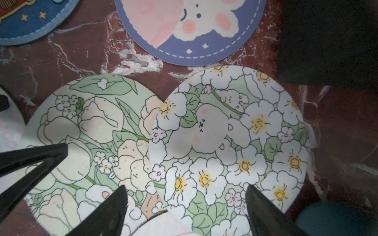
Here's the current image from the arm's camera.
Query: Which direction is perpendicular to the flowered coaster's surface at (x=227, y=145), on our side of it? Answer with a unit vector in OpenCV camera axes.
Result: [0.05, -0.02, -1.00]
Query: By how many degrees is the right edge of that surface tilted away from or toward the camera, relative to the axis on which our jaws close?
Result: Away from the camera by 1°.
